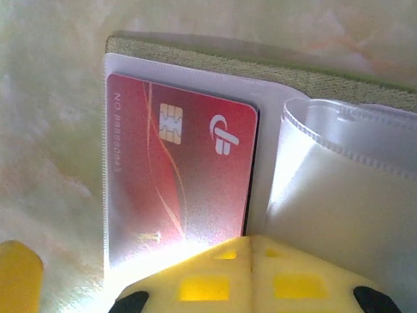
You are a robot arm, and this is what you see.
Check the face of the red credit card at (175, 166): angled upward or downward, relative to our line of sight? down
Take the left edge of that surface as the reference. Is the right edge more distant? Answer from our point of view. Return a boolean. false
